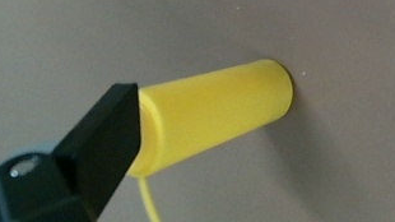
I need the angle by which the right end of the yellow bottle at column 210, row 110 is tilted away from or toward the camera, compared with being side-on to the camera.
away by 48 degrees

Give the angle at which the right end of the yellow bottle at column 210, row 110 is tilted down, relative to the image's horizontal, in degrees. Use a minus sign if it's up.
-21

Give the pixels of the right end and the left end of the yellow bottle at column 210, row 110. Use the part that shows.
column 290, row 79 and column 121, row 145

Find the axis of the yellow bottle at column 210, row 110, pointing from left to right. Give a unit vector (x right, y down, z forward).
(0.67, -0.22, 0.70)

